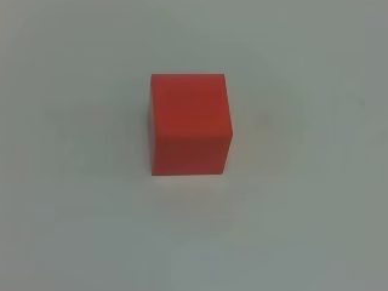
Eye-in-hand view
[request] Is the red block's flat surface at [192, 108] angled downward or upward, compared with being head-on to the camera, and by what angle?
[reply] 38° upward.
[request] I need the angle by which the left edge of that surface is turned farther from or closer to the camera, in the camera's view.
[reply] 6° closer to the camera.
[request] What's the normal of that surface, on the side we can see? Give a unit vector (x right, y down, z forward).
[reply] x=0.08, y=-0.57, z=-0.82
